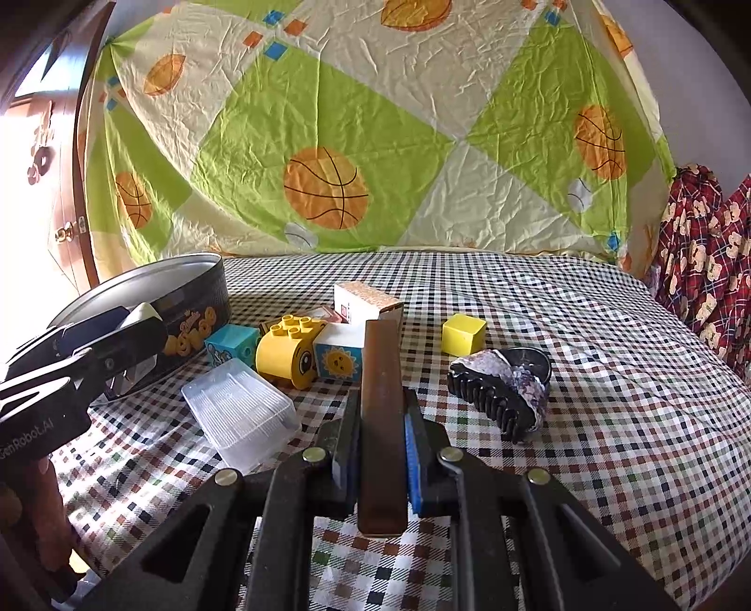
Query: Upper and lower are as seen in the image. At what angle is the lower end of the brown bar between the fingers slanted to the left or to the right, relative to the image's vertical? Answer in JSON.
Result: {"direction": "right", "degrees": 1}
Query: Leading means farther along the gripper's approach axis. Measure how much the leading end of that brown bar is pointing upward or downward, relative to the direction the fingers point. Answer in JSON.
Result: {"direction": "up", "degrees": 27}
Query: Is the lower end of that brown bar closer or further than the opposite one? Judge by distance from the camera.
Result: closer
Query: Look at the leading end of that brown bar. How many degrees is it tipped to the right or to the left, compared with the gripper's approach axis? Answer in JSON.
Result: {"direction": "left", "degrees": 1}
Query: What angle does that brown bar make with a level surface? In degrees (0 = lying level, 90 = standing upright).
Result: 14 deg
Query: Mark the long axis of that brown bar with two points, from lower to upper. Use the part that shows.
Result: <385, 537> and <380, 319>
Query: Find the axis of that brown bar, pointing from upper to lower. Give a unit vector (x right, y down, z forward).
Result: x=0.00, y=0.62, z=-0.79
